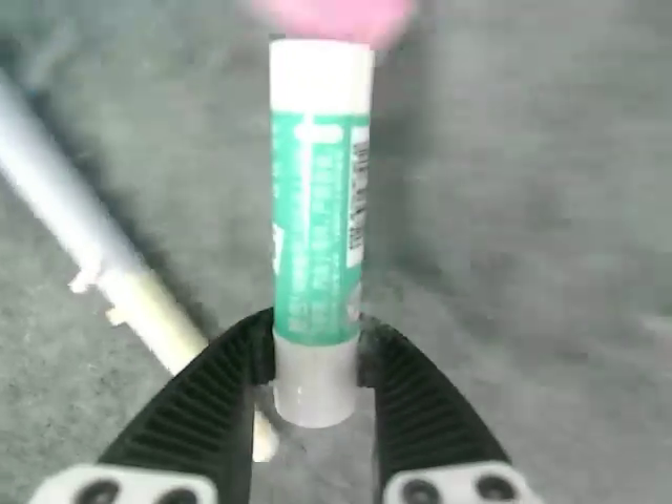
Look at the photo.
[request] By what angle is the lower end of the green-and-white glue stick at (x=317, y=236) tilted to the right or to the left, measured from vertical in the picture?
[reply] 0 degrees
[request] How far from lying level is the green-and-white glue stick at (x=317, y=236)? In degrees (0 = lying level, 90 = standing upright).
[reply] 1 degree
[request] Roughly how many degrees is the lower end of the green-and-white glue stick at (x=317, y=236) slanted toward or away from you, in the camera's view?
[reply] away from me by 20 degrees
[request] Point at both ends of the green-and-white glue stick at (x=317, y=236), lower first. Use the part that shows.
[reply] (x=315, y=427) and (x=318, y=40)
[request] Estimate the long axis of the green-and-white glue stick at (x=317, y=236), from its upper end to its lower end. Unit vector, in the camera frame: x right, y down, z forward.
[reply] (-0.02, 0.94, 0.33)
